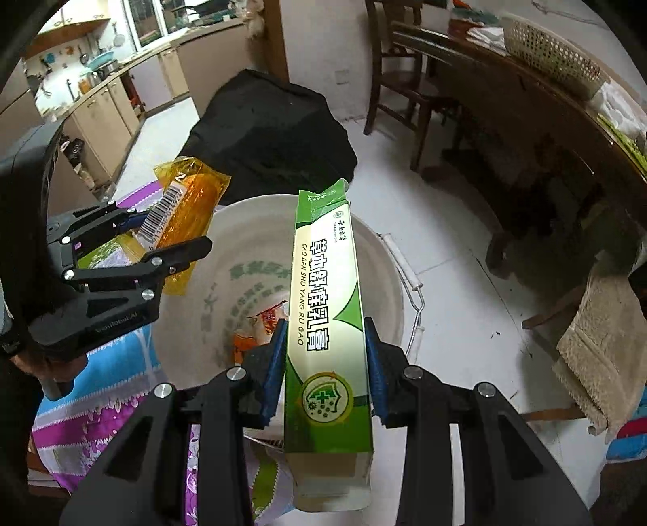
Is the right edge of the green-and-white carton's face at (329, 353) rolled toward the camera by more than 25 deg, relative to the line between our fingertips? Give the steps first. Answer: Normal (right, down, forward): [-0.26, -0.61, -0.75]
Line between the fingertips: [1.00, 0.00, -0.01]
Result: No
